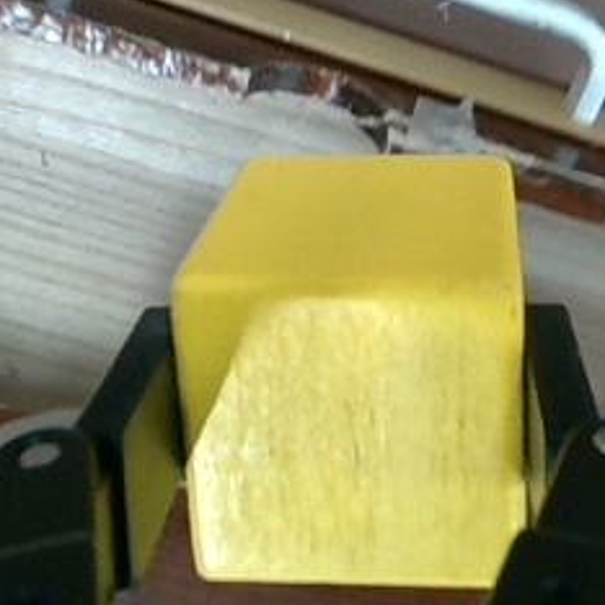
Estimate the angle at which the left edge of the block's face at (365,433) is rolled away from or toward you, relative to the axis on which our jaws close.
Away by 3°

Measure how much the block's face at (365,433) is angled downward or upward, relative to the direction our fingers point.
Down by 2°

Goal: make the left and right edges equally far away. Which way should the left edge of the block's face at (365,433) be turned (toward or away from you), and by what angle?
Turn it toward me by 6°

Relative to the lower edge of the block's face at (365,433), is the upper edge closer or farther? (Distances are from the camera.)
Closer

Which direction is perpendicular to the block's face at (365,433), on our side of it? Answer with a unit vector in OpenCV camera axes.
[-0.15, 0.44, -0.89]

